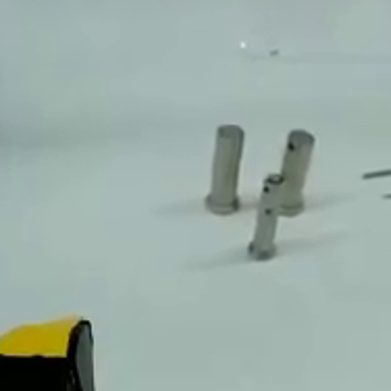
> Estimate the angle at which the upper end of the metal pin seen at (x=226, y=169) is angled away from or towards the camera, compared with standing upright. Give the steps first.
Ends: upper (x=231, y=125); lower (x=221, y=214)
Axis, lower to upper (right, down, forward): x=0.05, y=-0.76, z=-0.65
Up: x=0.05, y=-0.76, z=-0.65
Result: 0 degrees
